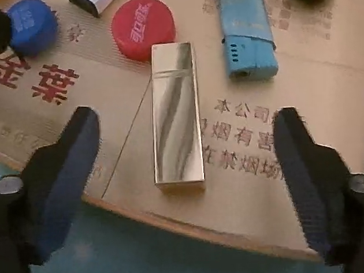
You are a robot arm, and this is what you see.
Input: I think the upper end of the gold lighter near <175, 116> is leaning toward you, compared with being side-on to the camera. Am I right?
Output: no
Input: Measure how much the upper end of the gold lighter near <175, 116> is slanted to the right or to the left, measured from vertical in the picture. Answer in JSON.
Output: {"direction": "left", "degrees": 3}
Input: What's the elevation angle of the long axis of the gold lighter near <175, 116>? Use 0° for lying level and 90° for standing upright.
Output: 1 deg
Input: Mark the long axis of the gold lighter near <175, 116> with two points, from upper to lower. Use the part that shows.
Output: <171, 43> and <180, 188>
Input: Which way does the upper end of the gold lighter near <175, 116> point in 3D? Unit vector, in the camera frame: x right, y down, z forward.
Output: x=-0.06, y=-0.95, z=0.32
